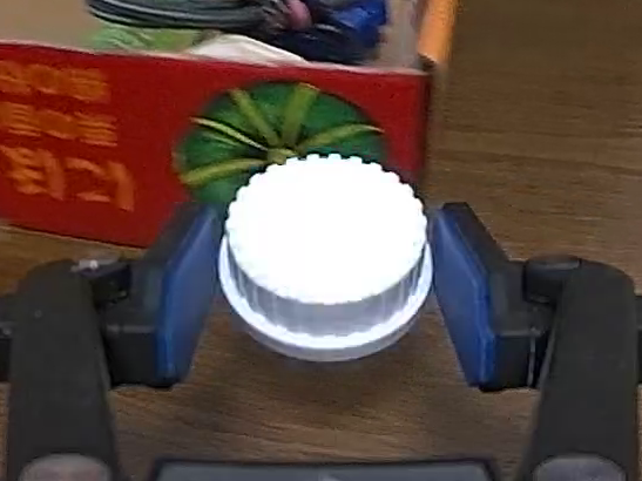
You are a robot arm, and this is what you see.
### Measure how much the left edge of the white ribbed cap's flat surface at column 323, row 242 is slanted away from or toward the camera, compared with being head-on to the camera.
1 degree toward the camera

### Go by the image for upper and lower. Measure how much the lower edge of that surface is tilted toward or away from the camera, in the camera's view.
39 degrees toward the camera

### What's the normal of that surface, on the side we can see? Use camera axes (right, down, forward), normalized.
(0.02, -0.63, -0.78)

